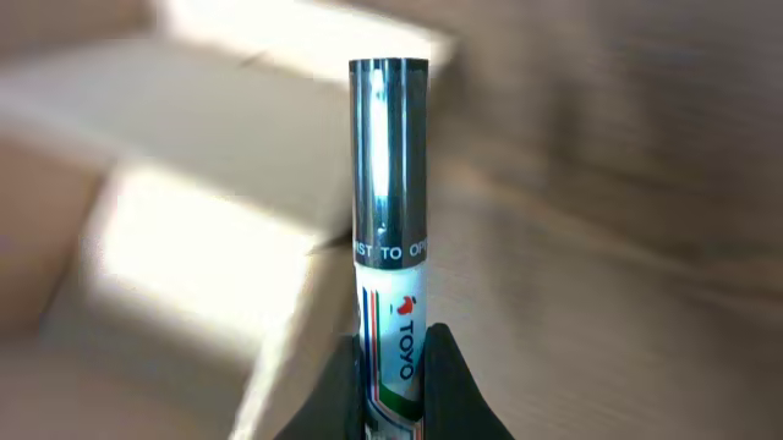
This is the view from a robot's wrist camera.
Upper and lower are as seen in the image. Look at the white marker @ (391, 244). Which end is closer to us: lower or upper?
The upper end

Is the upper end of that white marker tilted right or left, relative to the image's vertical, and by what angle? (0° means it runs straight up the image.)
0°

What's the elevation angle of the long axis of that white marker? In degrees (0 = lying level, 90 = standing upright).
15°

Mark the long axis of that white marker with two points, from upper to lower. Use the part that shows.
(390, 59) and (393, 439)

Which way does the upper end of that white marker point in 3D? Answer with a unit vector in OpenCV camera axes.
x=-0.01, y=-0.98, z=-0.18

